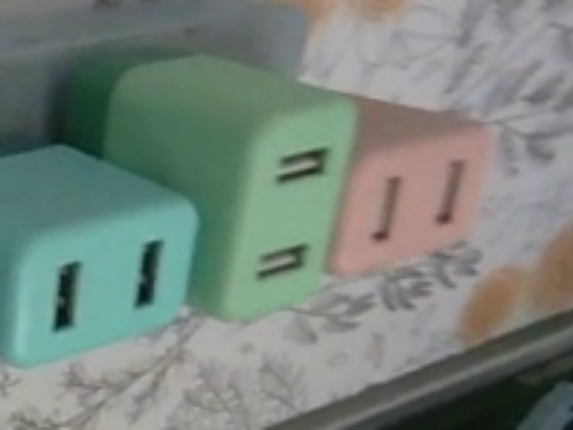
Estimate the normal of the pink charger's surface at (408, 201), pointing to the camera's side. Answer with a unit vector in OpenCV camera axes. (0.77, 0.29, -0.56)
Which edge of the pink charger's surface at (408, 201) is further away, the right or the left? Right.
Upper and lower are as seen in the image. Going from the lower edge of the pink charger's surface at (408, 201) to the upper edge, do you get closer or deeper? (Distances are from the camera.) Closer.
